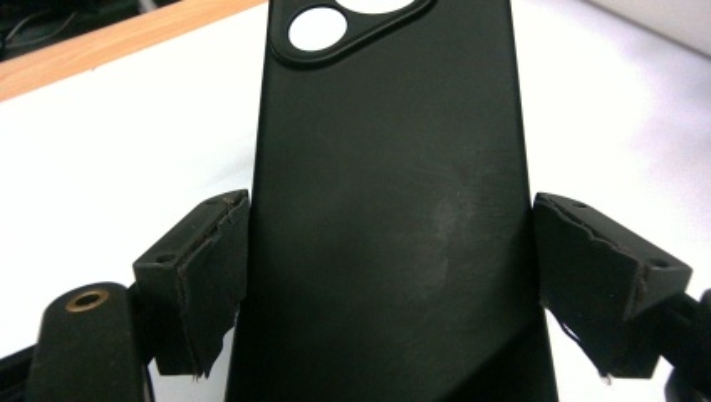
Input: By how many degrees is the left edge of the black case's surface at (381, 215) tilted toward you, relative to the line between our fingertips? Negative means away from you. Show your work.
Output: Normal (right, down, forward): (-0.11, -0.26, -0.96)
Line between the fingertips: (1.00, 0.00, 0.00)
Result: -6
